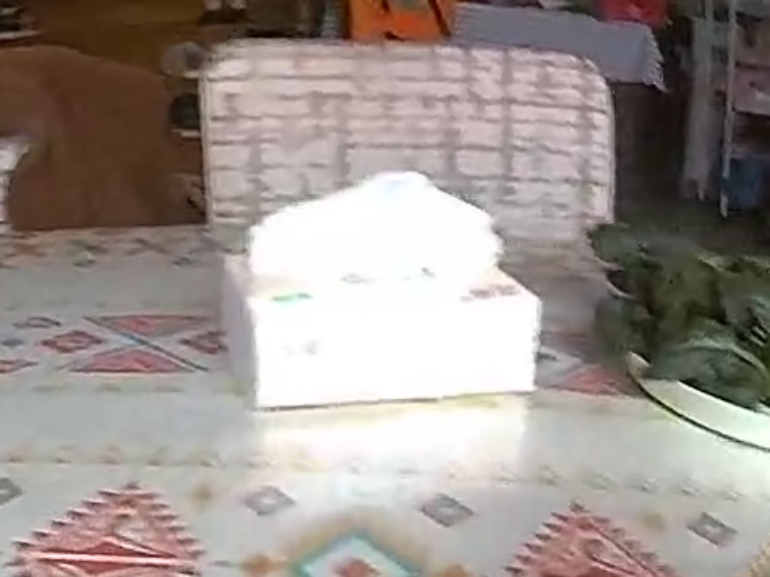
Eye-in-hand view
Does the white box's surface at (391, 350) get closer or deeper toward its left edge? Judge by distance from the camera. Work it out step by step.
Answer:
Normal (right, down, forward): x=0.31, y=0.28, z=-0.91
Result: Closer.
